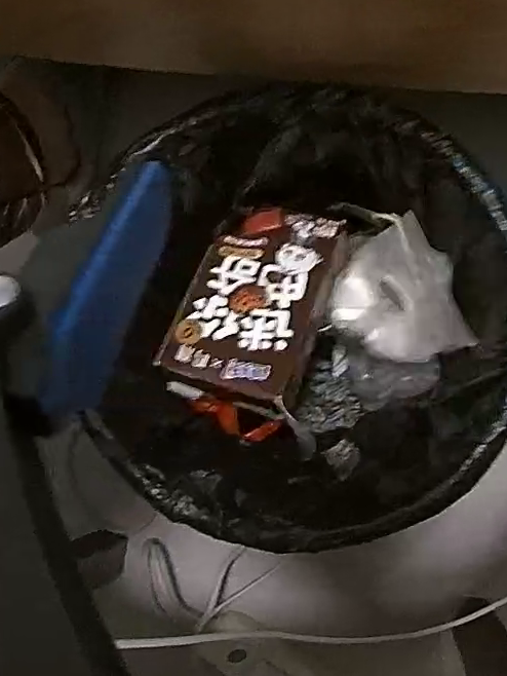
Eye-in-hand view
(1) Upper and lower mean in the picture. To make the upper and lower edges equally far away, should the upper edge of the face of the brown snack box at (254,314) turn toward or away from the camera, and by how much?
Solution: turn it 22 deg toward the camera
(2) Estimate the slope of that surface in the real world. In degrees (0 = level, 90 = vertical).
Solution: 15 deg
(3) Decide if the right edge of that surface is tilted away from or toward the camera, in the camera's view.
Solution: toward the camera
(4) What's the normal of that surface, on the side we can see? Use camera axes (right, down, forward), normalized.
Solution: (-0.17, -0.33, -0.93)
